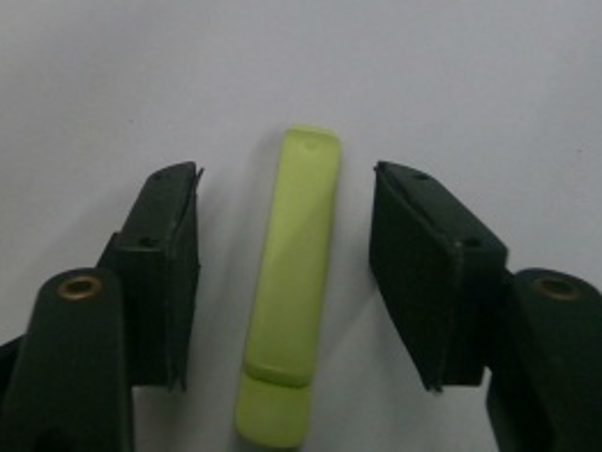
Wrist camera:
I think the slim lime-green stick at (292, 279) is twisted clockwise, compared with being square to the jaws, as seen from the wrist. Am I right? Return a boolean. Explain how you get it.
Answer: Ends: upper (315, 128); lower (266, 447)
Axis, lower to upper (right, down, forward): (0.14, -0.92, 0.36)
Fingers: (-0.12, -0.39, 0.91)
Result: true
